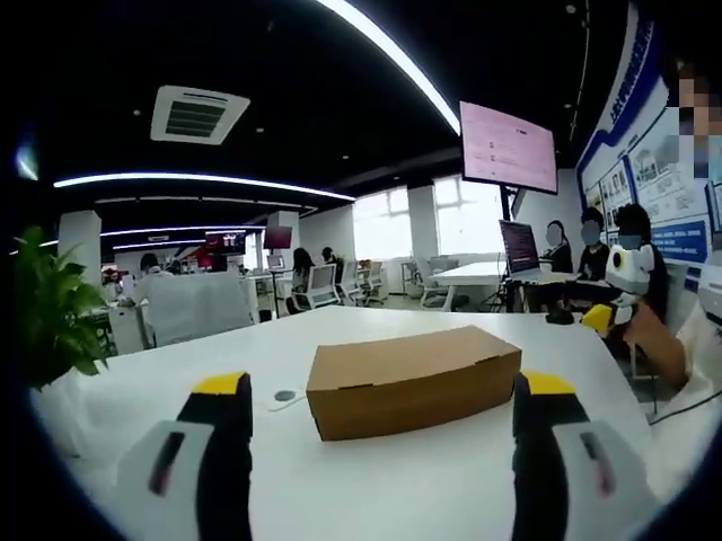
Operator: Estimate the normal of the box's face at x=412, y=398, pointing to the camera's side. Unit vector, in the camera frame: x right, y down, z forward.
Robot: (0.07, 0.11, -0.99)
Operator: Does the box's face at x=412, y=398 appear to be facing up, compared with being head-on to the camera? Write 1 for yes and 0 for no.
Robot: 0
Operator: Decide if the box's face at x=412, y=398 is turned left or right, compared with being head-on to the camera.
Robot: Right
